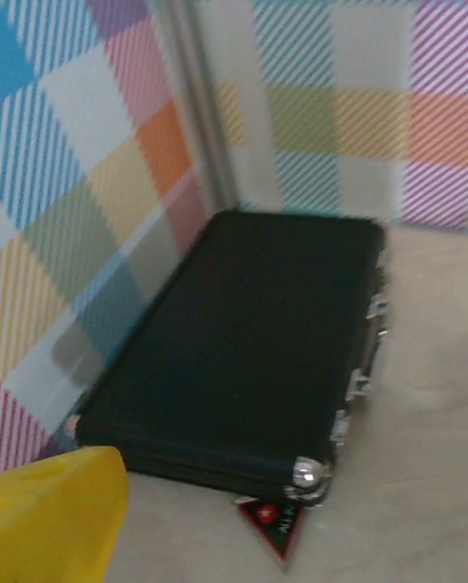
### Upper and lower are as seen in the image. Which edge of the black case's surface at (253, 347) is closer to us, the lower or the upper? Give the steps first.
Normal (right, down, forward): (-0.21, -0.71, -0.68)
Result: Lower

